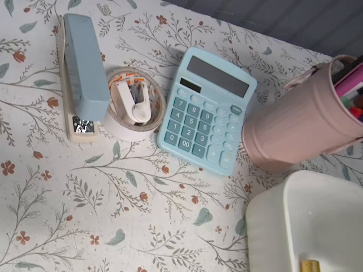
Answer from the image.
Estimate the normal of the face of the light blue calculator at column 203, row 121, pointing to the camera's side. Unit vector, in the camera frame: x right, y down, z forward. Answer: (0.55, -0.37, -0.75)
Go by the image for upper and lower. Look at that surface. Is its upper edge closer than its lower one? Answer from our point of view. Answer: No.
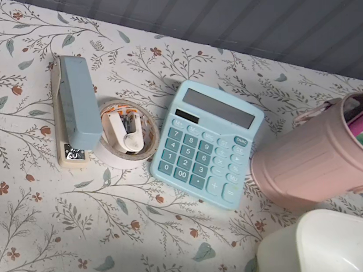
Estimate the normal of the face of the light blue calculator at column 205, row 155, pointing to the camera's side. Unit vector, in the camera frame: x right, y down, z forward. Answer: (0.53, -0.42, -0.74)
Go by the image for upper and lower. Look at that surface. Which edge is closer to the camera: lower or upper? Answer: Lower.
